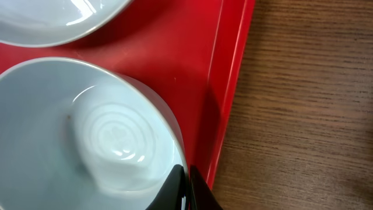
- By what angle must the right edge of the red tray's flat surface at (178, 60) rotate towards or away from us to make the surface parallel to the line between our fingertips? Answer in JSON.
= {"turn": "away", "degrees": 10}
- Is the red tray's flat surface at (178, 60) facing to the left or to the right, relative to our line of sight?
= Left.
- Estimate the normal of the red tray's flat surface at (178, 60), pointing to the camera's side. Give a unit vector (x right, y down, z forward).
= (-0.17, 0.25, -0.95)
